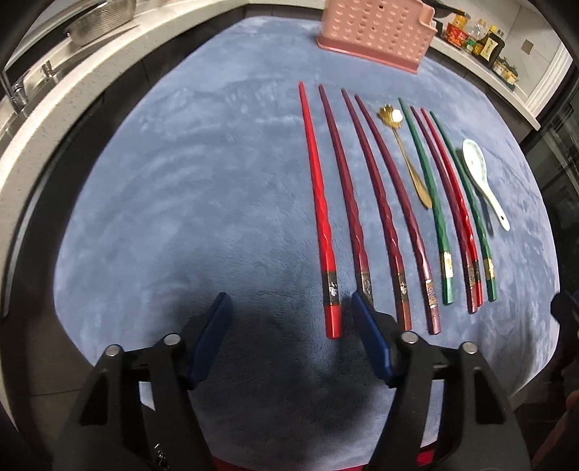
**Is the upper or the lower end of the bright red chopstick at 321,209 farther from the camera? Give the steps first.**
Ends: lower 334,339; upper 300,82
Axis, upper to lower (right, down, forward): (0.05, 0.93, -0.36)
Result: The upper end.

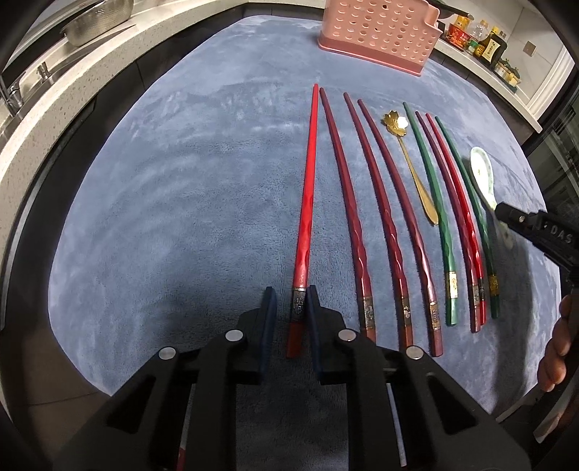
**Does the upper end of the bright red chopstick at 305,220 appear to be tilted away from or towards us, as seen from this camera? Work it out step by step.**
Ends: upper 315,83; lower 292,358
Axis, lower to upper (right, down, forward): (0.11, -0.92, 0.37)
Result: Away from us.

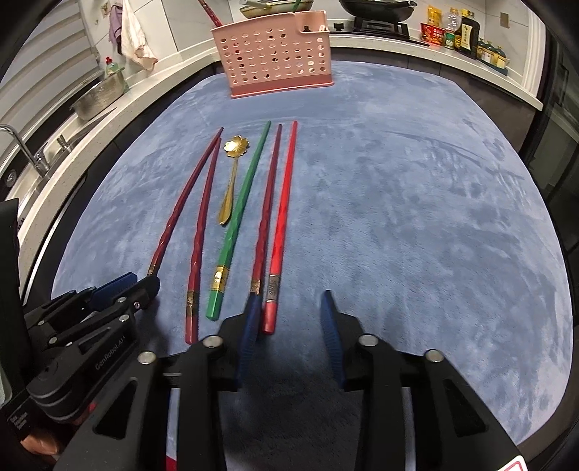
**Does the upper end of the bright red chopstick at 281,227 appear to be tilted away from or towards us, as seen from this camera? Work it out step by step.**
Ends: upper 295,120; lower 268,334
Axis, lower to upper (right, down, forward): (0.09, -0.84, 0.54)
Result: Away from us.

